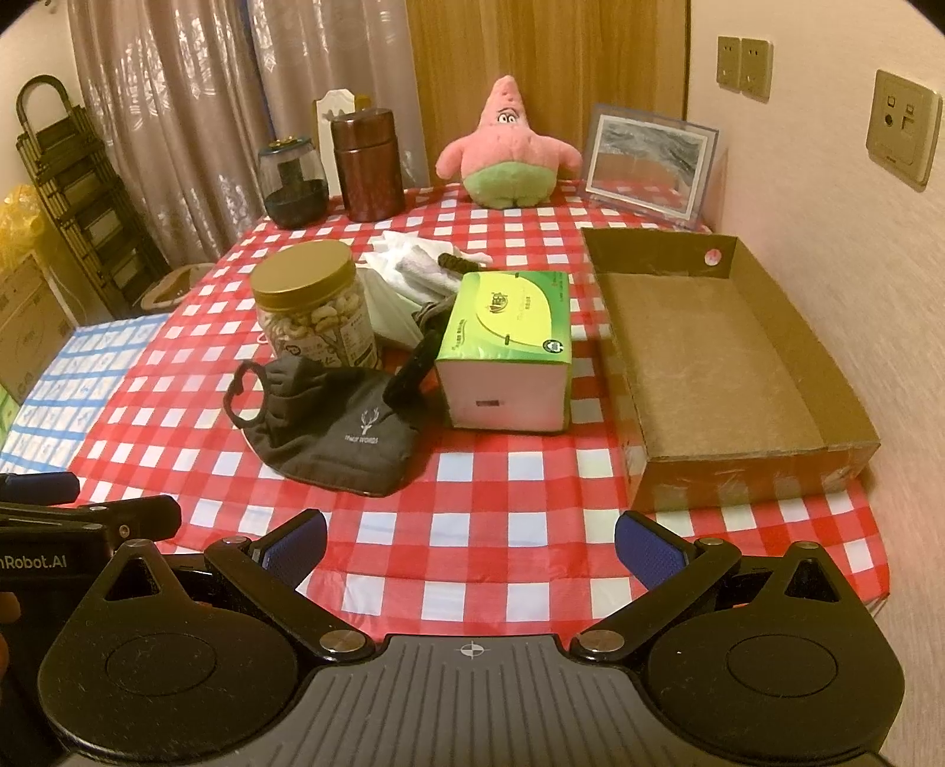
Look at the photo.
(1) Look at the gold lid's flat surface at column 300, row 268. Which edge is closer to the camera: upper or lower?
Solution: lower
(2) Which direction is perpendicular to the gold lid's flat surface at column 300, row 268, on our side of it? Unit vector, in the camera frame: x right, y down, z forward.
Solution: (-0.05, -0.71, -0.70)
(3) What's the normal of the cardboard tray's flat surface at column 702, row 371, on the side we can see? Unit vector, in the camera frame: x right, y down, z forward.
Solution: (-0.09, -0.71, -0.69)
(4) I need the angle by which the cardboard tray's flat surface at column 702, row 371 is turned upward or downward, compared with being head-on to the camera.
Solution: up by 50 degrees
